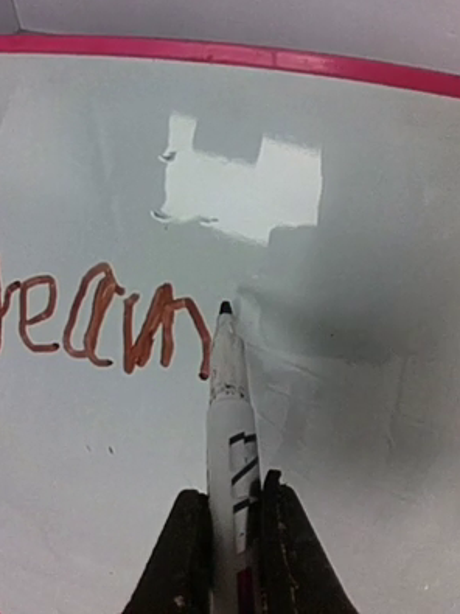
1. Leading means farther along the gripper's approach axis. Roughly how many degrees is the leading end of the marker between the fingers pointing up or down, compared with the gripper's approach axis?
3° up
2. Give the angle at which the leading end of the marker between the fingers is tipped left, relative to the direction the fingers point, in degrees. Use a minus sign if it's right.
0
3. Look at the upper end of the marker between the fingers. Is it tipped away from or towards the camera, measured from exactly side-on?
away
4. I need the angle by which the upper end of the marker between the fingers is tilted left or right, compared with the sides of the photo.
0°
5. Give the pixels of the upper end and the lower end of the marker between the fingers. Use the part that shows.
(x=231, y=302) and (x=233, y=613)
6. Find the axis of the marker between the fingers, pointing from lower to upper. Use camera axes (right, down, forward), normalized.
[0.00, -0.59, 0.81]
